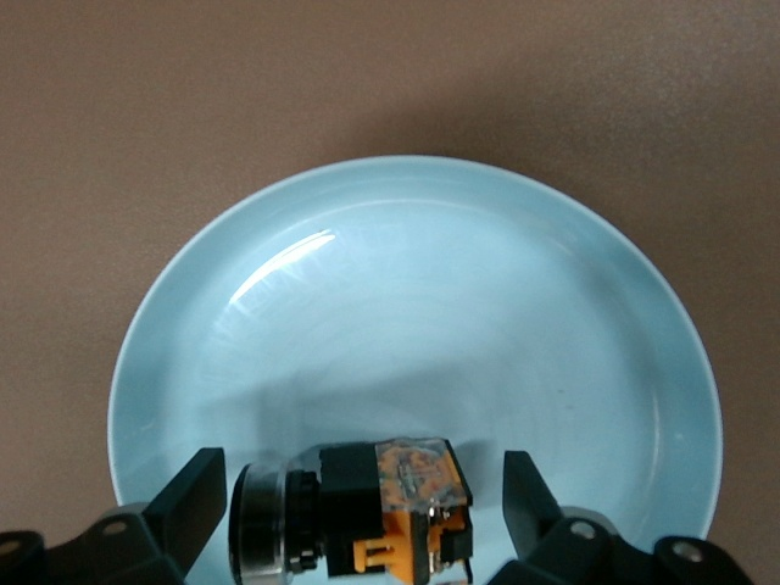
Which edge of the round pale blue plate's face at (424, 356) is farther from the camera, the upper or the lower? The lower edge.
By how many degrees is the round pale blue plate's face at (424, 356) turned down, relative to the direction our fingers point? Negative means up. 8
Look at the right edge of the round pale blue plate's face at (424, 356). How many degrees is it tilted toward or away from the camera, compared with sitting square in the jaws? Toward the camera by 3 deg.
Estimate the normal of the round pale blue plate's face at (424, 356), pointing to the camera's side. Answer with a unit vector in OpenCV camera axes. (-0.06, 0.22, -0.97)
